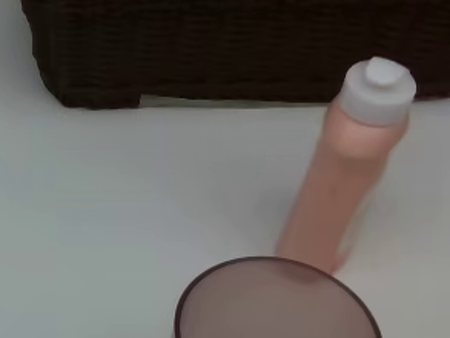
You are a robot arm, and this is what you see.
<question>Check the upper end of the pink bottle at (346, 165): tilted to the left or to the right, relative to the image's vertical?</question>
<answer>to the right</answer>
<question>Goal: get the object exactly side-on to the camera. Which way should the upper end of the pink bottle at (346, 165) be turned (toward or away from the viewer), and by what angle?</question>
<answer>turn it 42° away from the viewer</answer>
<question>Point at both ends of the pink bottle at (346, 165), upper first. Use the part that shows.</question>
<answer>(392, 61) and (301, 264)</answer>
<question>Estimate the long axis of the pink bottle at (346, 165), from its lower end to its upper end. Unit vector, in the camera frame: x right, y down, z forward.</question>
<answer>(0.19, -0.70, -0.69)</answer>
